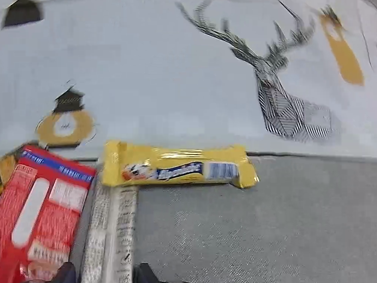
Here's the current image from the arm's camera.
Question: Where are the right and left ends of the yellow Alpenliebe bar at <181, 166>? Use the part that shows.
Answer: <259, 168> and <102, 165>

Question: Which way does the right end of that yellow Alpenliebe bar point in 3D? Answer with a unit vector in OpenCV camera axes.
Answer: (0.98, 0.01, 0.19)

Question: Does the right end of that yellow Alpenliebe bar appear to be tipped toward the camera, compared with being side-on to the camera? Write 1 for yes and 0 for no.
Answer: 0

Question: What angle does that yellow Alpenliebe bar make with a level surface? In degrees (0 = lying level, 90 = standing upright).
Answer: 2 degrees

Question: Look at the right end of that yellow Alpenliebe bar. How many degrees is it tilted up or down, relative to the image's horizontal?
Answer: Down by 1 degree

